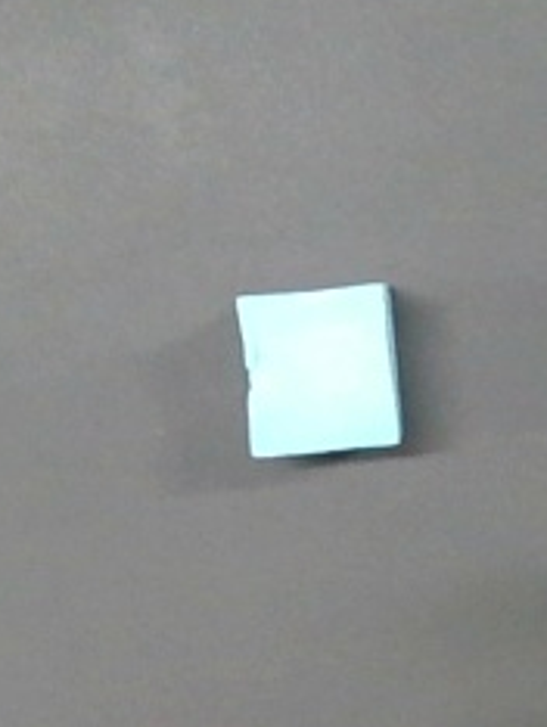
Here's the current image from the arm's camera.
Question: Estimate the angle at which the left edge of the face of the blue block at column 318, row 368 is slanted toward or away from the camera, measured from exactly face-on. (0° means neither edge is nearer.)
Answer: Away from the camera by 8 degrees

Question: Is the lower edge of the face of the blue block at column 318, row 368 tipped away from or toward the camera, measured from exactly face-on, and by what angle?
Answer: Away from the camera by 2 degrees

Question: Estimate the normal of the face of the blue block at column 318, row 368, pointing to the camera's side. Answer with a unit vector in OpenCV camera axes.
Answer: x=-0.18, y=0.03, z=-0.98

